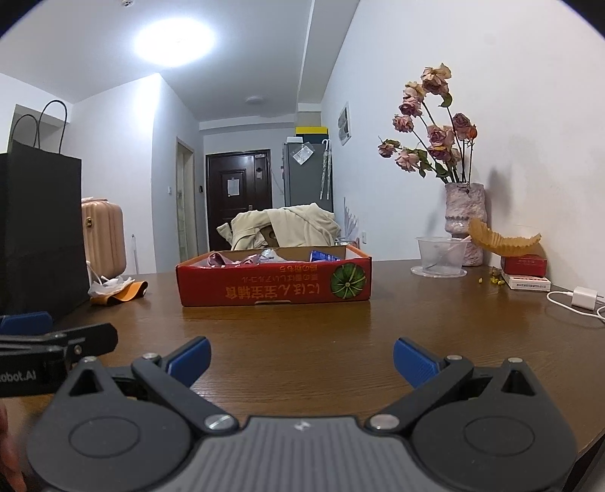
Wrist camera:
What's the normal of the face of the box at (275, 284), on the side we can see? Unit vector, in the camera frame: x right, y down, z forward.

[0.01, 0.15, -0.99]

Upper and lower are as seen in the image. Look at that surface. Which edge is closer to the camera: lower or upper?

The upper edge

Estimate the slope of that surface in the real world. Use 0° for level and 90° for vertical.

88 degrees

